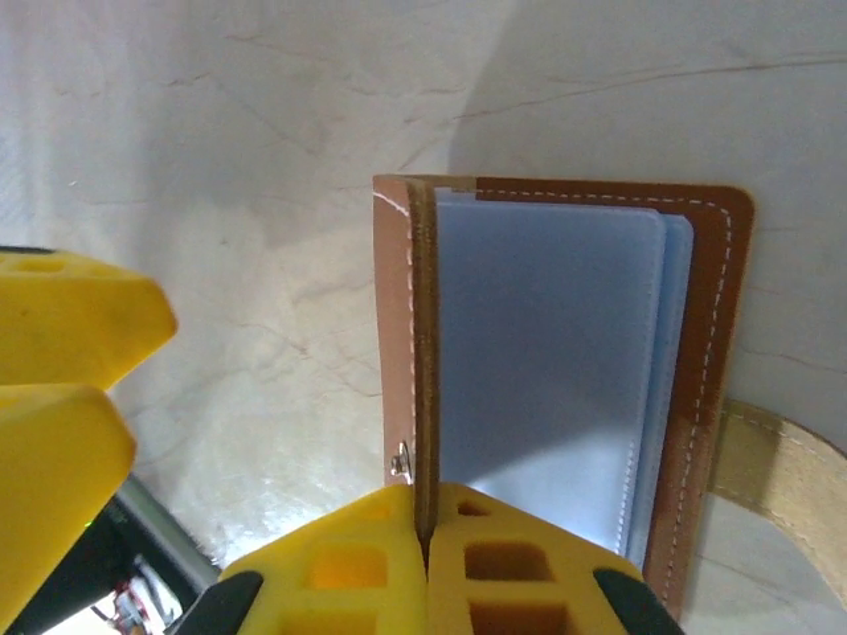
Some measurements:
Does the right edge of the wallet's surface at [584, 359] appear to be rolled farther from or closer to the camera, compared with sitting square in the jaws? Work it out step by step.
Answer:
Normal (right, down, forward): (-0.42, 0.27, -0.87)
Line between the fingertips: (1.00, -0.01, 0.00)
Result: closer to the camera
